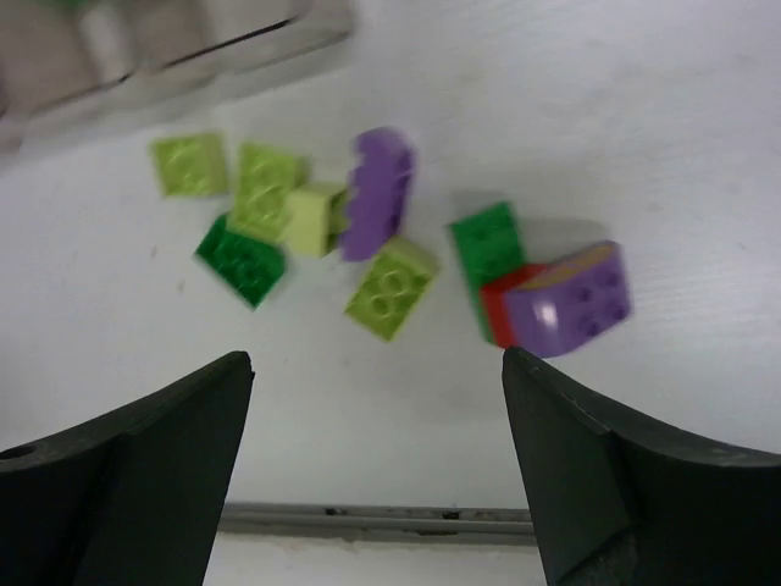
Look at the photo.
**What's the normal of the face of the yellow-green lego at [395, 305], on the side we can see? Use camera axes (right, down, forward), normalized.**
(-0.32, 0.33, -0.89)

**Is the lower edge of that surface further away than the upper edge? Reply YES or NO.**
YES

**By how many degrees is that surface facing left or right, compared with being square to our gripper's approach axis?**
21° left

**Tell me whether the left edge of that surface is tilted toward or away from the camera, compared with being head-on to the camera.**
away

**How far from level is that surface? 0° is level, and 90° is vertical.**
3°

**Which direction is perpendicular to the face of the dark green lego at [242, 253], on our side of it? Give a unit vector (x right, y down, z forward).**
(-0.26, 0.34, -0.90)

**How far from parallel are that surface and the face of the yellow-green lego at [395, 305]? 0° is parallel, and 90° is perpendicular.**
4°

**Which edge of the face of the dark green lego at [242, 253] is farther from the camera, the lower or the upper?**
lower

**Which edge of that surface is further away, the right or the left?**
left

